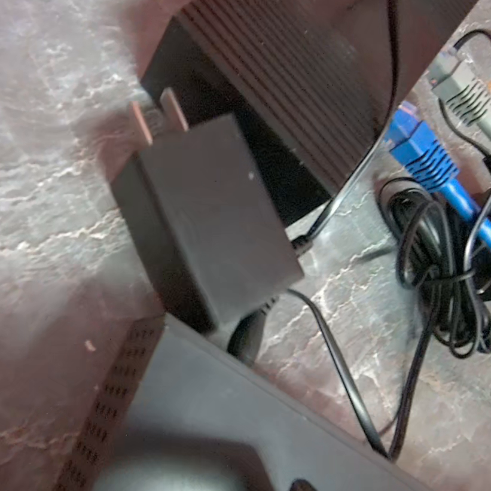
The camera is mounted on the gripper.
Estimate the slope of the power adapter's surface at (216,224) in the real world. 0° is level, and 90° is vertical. 4 degrees.
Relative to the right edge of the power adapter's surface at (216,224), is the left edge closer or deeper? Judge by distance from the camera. Closer.
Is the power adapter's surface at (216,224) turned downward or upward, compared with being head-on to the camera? Up.
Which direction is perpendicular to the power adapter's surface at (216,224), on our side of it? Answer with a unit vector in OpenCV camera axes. x=0.53, y=-0.26, z=-0.81
